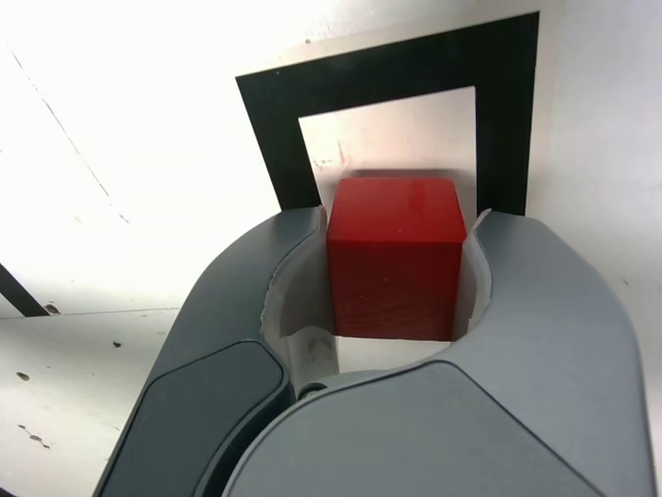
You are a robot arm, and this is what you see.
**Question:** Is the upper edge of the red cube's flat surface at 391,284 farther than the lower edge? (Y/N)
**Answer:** N

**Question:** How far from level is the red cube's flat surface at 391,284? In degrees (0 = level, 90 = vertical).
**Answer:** 6°

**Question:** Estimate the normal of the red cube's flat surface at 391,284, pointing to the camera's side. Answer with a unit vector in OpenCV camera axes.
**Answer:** (-0.12, 0.53, -0.84)

